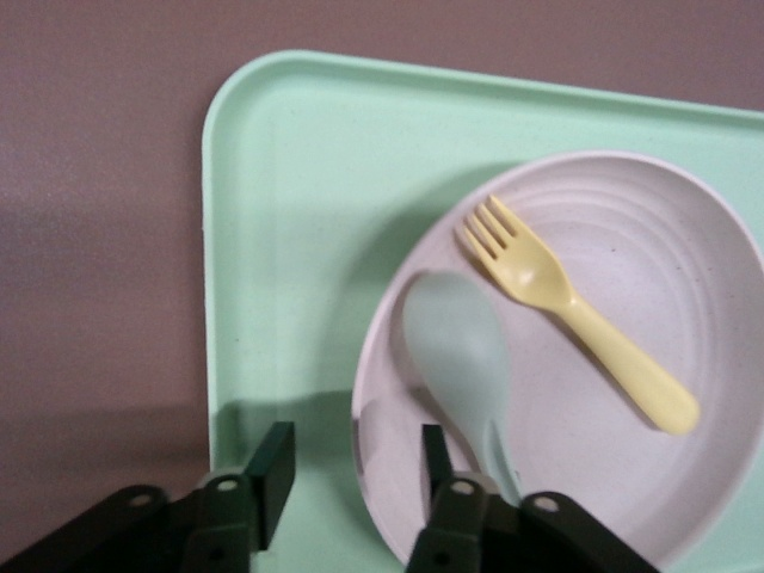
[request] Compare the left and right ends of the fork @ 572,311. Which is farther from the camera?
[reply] the right end
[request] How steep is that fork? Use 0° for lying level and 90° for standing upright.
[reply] 1 deg
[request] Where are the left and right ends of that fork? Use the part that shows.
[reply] 470,214 and 693,427
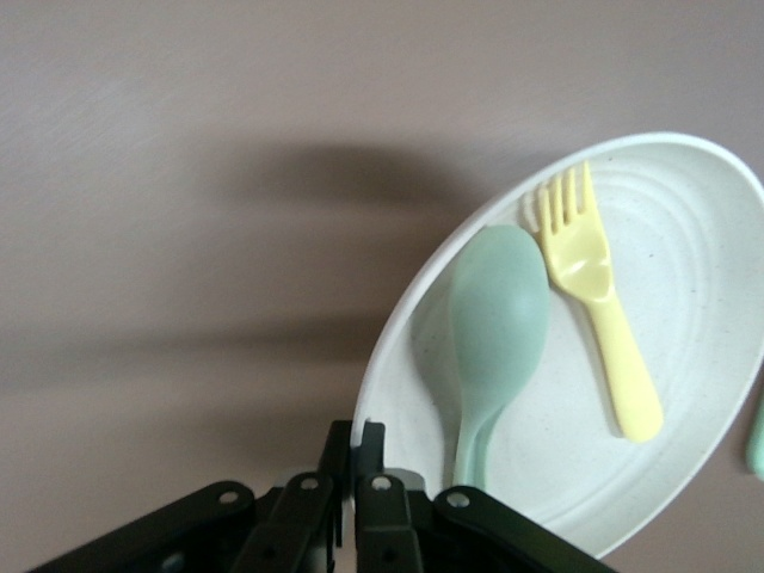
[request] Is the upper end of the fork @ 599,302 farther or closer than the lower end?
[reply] closer
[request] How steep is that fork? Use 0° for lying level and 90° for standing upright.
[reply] 0 deg
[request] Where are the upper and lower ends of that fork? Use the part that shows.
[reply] 550,177 and 652,439
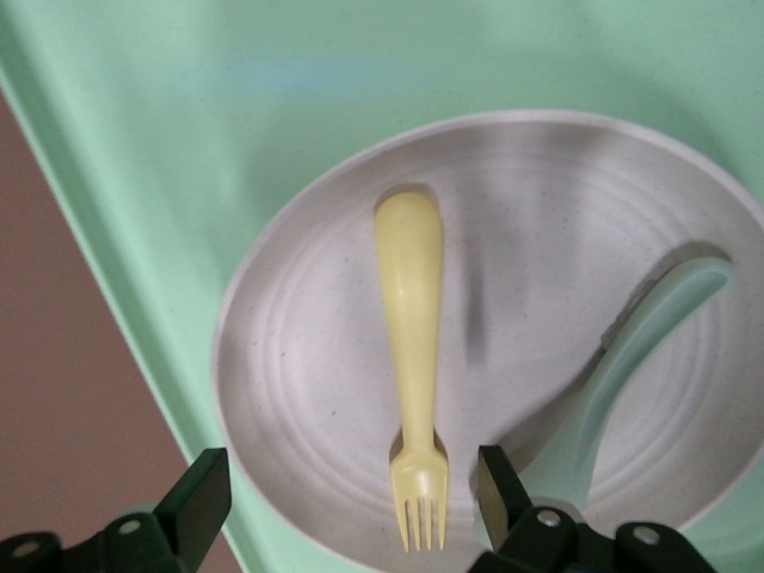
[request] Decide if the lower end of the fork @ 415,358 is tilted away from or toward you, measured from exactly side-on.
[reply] away from me
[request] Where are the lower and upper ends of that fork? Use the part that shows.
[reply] 424,550 and 405,185
